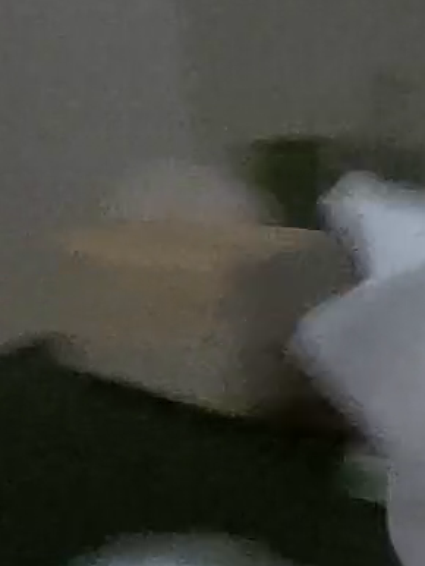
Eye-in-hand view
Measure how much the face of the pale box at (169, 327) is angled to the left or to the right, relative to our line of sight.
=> to the left by 51 degrees
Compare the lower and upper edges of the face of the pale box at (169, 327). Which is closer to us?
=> the upper edge
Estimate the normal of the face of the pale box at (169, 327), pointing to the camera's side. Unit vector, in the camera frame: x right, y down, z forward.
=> [-0.74, 0.17, -0.65]
